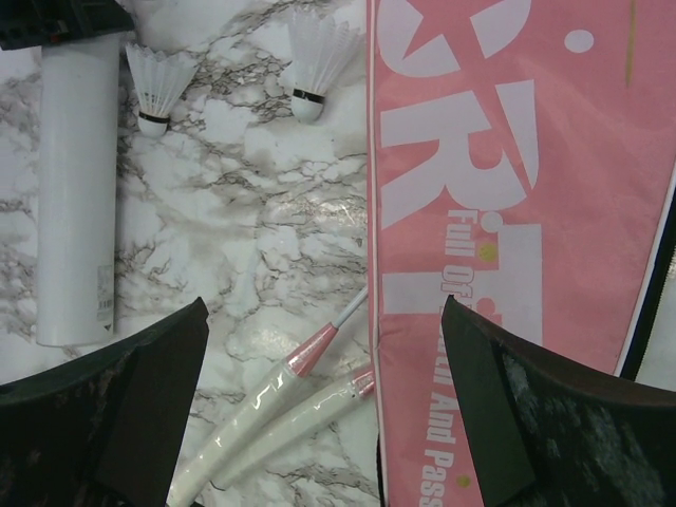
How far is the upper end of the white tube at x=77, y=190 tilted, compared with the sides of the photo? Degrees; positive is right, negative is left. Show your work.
Ends: upper x=84, y=25; lower x=72, y=345
Result: 2
